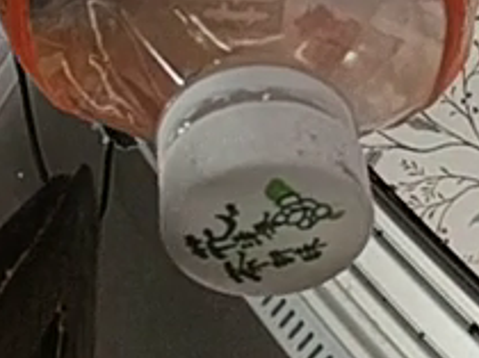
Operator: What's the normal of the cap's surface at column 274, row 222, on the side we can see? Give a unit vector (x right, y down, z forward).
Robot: (0.04, 0.63, -0.78)
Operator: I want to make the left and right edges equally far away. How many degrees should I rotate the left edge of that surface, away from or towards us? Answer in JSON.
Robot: {"turn": "away", "degrees": 6}
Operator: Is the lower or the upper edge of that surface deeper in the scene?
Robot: The lower edge
